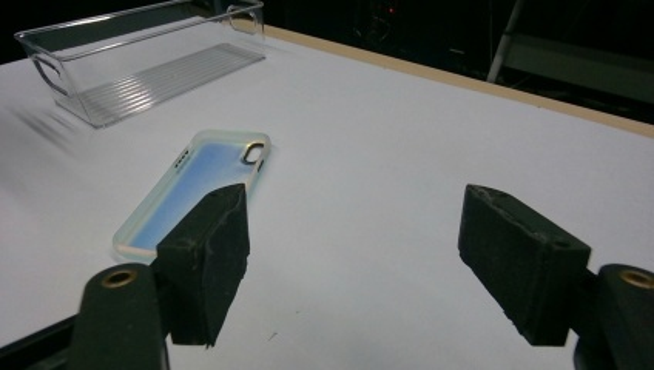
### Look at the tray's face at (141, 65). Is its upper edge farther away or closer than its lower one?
Closer

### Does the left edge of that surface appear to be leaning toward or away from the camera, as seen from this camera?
Toward

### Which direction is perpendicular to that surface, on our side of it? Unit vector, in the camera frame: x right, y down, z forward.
(0.79, 0.58, -0.22)

